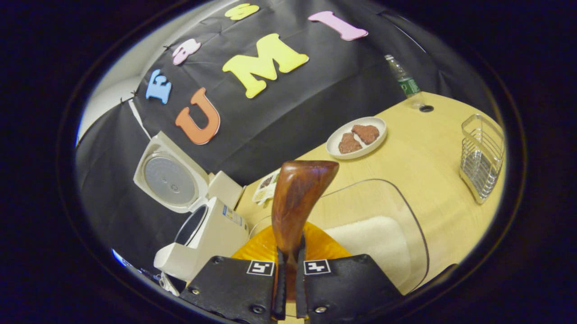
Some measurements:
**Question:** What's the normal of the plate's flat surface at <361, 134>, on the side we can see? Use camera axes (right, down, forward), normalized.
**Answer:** [-0.61, -0.68, -0.41]

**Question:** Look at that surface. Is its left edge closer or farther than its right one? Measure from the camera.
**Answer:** farther

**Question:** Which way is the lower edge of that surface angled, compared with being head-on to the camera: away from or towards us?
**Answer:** towards us

